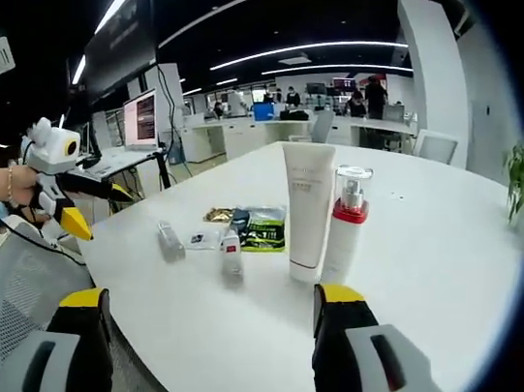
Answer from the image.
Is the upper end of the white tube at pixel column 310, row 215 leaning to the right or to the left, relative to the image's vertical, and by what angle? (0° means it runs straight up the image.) Right by 3 degrees
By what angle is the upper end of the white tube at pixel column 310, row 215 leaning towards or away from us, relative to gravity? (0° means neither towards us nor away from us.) Away by 3 degrees
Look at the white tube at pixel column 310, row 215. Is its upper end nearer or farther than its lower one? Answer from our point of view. Nearer
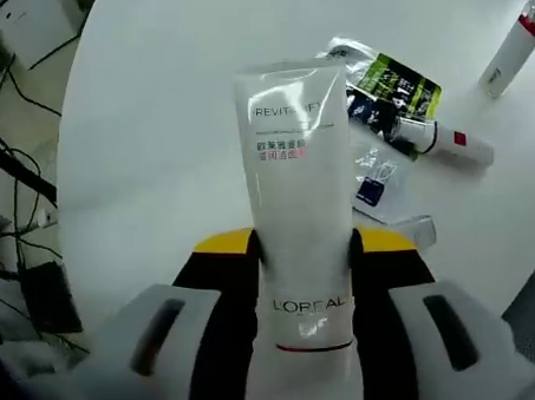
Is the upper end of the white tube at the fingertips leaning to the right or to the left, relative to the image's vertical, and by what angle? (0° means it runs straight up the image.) Left by 5 degrees
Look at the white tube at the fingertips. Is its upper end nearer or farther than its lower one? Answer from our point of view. Nearer
